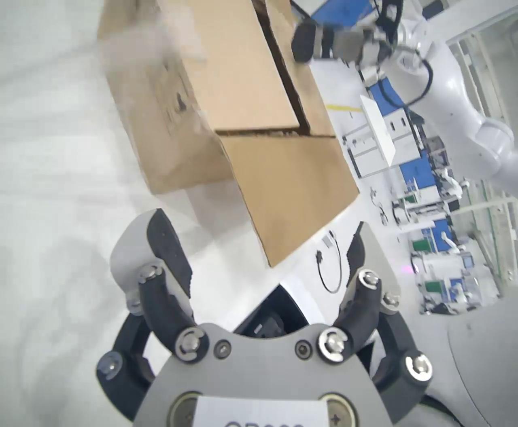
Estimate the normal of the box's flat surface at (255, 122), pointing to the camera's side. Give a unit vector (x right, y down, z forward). [0.67, -0.19, -0.71]
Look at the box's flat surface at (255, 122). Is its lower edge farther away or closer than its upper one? Closer
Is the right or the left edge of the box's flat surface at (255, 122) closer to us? The left edge
